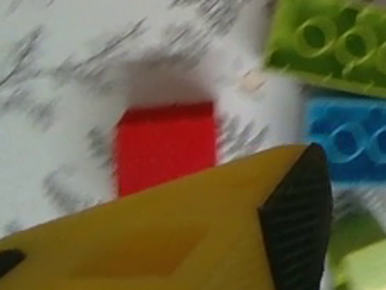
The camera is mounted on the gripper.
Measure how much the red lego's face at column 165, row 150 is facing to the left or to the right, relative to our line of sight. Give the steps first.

Normal (right, down, forward): [0.00, 0.20, -0.98]
Result: 2° left

